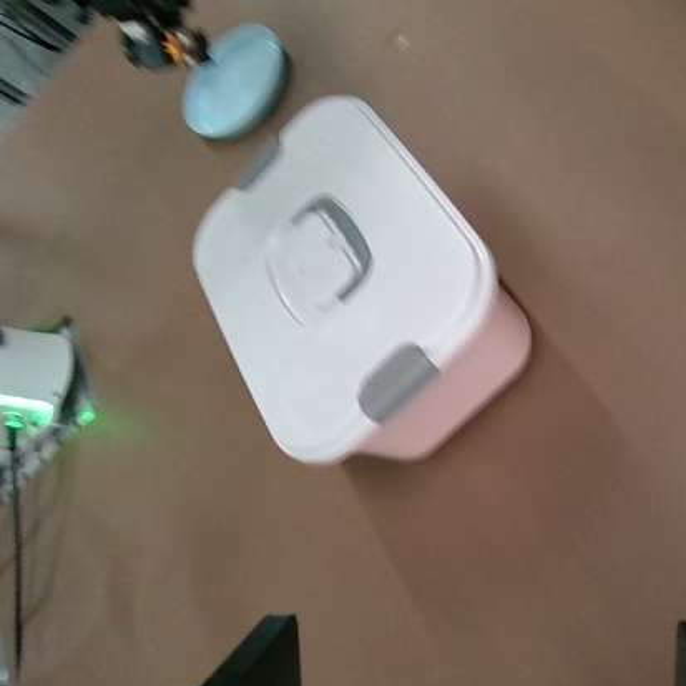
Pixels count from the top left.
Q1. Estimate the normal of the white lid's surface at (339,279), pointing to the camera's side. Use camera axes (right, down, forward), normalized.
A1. x=-0.62, y=-0.32, z=-0.72

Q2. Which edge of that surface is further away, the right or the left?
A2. left

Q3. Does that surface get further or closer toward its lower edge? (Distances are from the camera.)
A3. closer

